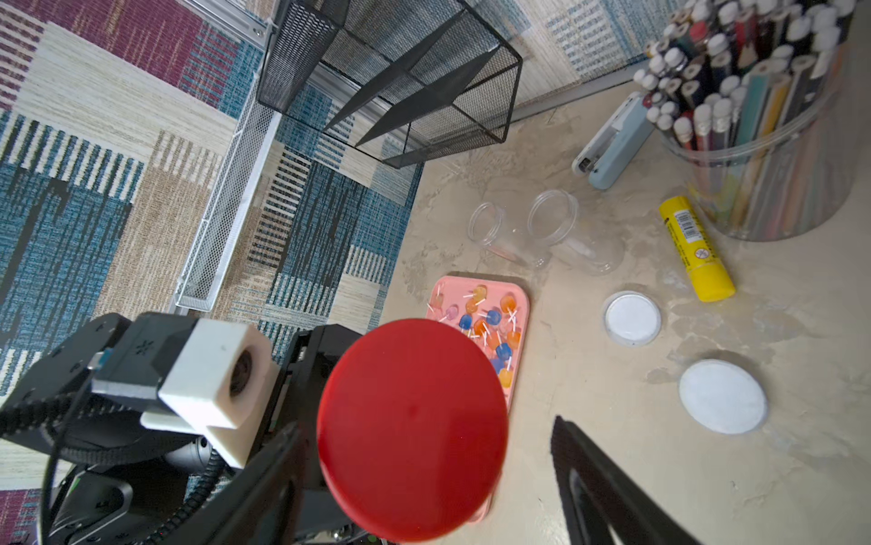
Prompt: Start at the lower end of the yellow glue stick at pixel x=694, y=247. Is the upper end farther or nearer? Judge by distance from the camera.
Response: Farther

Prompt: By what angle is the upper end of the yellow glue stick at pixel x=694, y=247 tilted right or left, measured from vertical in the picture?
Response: Left by 26°

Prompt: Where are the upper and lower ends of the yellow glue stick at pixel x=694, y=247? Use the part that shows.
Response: x=670, y=198 and x=719, y=300

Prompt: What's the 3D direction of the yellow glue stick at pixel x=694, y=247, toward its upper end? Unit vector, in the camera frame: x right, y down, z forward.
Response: (-0.06, -0.89, 0.45)

